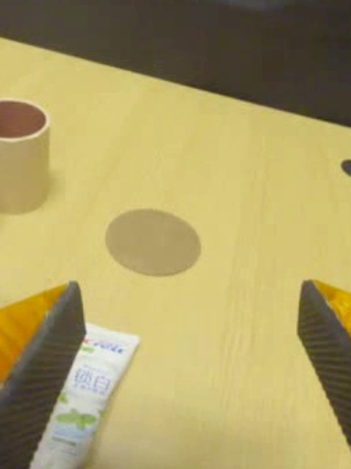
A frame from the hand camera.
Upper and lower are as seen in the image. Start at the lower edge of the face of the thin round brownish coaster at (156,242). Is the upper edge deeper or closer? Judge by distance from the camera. Deeper
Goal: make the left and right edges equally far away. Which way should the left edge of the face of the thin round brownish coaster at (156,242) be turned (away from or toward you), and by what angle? Turn it 12° away from me
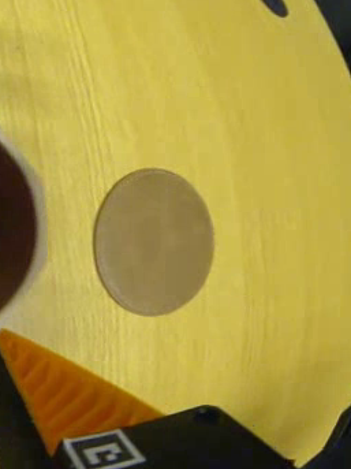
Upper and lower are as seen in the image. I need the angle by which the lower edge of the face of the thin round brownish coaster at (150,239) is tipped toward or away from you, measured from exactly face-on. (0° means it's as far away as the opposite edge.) 4° toward
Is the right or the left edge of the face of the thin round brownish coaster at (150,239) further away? Right
